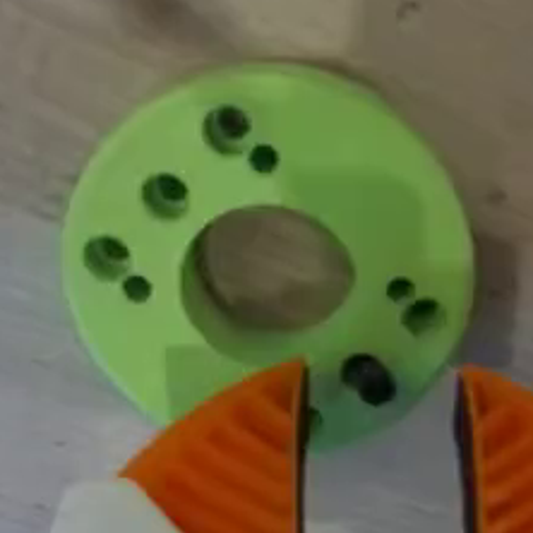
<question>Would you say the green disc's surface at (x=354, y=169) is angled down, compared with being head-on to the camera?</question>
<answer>Yes.</answer>
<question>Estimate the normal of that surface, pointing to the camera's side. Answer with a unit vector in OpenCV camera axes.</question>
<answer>(-0.08, 0.36, -0.93)</answer>
